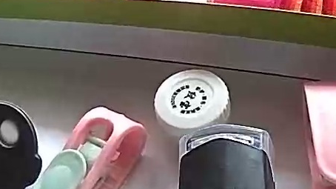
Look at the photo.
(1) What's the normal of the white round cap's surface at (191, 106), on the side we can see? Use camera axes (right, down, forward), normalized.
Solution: [-0.20, -0.59, -0.78]
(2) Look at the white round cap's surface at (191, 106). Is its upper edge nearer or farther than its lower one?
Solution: Farther
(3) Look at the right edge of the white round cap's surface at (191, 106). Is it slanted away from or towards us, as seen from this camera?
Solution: Towards
